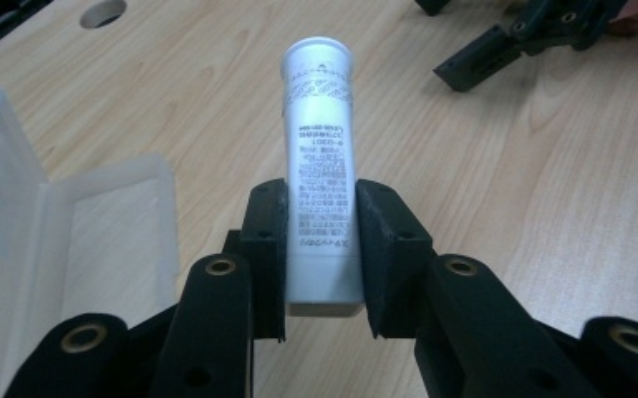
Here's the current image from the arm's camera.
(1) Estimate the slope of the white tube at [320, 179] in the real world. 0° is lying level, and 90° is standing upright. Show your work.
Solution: Ends: upper [316, 37]; lower [324, 316]
Axis, lower to upper (right, down, forward): [-0.02, -0.93, 0.37]
Up: [-0.09, -0.52, -0.85]
Result: 10 degrees
